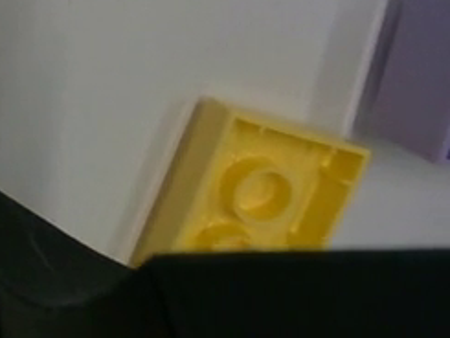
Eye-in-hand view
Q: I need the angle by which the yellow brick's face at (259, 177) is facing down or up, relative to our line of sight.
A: 22 deg down
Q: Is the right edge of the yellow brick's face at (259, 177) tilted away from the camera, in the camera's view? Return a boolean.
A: True
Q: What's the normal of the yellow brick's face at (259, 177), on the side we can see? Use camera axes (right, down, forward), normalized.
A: x=0.42, y=0.33, z=-0.85
